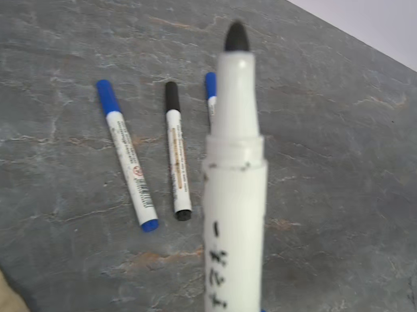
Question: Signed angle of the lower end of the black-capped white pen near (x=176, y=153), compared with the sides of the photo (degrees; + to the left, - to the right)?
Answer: -5

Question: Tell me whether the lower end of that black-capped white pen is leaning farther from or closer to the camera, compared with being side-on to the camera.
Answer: Closer.

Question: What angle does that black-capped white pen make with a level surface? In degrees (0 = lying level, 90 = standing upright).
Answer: 0 deg.

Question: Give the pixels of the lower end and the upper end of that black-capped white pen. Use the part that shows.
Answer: (x=182, y=221) and (x=170, y=81)

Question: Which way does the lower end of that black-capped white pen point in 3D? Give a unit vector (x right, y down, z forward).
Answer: [0.13, 0.86, -0.50]

